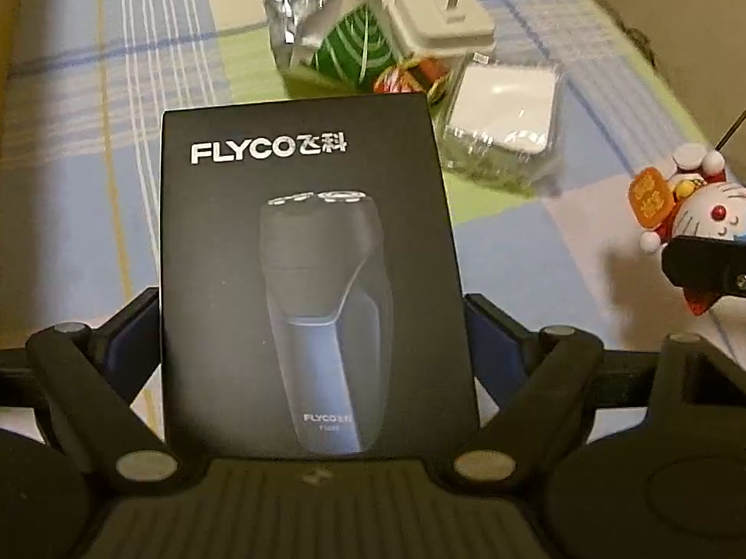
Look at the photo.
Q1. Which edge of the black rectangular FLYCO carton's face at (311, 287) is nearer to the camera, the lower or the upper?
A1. The lower edge

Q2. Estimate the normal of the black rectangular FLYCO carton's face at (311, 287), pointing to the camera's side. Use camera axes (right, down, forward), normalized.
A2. x=0.06, y=-0.22, z=-0.97

